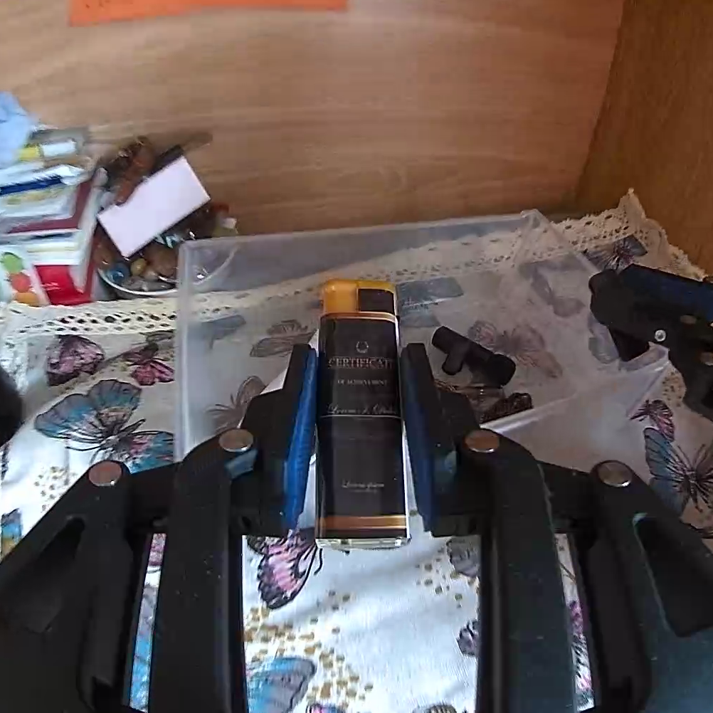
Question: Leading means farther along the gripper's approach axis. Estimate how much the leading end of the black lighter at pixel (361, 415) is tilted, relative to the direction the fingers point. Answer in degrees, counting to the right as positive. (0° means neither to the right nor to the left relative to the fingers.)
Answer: 0

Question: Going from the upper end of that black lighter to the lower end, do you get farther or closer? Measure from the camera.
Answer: closer

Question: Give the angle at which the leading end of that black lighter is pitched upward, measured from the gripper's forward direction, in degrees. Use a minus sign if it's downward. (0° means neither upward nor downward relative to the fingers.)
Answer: 35

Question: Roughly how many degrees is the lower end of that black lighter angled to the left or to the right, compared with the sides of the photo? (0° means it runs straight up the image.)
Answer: 0 degrees

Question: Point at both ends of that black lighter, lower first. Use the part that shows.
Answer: (361, 549) and (361, 279)

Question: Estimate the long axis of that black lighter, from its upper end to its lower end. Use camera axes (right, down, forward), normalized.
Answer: x=0.00, y=0.90, z=-0.43

